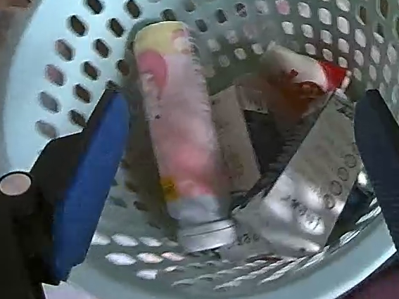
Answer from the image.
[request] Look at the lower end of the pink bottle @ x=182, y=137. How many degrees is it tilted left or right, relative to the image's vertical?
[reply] 13° right.
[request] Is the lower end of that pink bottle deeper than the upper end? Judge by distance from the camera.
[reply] No.
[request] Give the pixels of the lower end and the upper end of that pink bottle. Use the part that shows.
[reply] x=211, y=250 and x=159, y=22
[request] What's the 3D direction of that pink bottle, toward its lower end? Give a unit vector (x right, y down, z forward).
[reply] [0.22, 0.97, -0.10]
